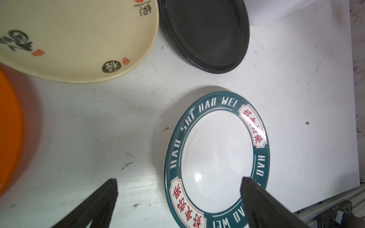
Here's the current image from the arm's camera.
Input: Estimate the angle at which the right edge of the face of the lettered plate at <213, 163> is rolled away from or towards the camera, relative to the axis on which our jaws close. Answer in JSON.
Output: {"direction": "away", "degrees": 25}
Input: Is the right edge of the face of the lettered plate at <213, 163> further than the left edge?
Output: Yes.
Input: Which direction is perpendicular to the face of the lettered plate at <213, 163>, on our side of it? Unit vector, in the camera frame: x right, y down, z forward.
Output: x=0.44, y=-0.03, z=-0.90
